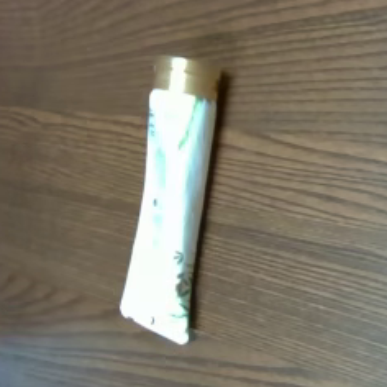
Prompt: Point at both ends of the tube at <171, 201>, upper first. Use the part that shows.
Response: <192, 60> and <152, 341>

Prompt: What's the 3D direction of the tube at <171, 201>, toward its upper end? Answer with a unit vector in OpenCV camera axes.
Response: x=0.15, y=-0.97, z=-0.17

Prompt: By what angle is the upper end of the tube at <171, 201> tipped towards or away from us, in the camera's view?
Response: 11° towards us

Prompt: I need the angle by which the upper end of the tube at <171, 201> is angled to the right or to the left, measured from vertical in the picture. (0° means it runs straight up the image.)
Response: 8° to the right

